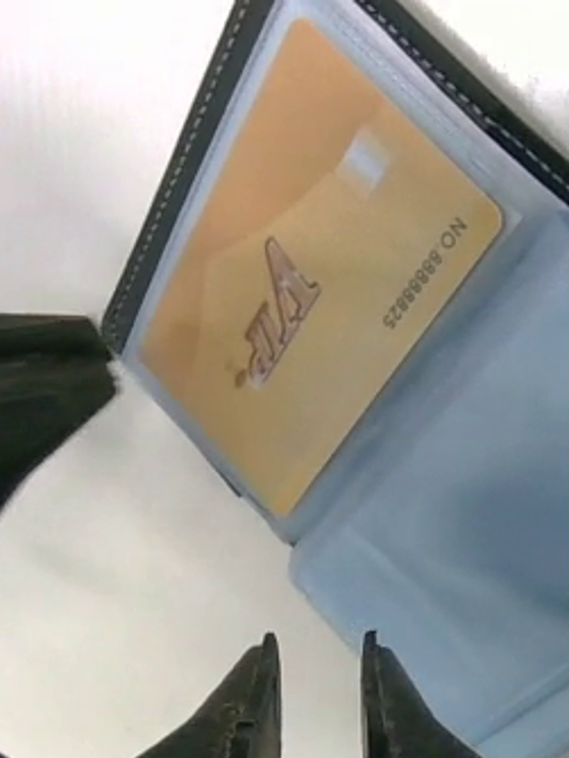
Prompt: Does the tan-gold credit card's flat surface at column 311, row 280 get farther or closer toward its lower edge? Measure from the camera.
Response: Farther

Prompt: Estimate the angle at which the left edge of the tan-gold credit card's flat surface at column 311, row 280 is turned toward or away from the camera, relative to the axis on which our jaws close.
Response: 34 deg away

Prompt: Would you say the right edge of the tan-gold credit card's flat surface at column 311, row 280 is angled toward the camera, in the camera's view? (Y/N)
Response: Y

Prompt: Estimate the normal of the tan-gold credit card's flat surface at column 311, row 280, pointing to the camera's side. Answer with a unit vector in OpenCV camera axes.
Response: x=-0.61, y=0.21, z=-0.76

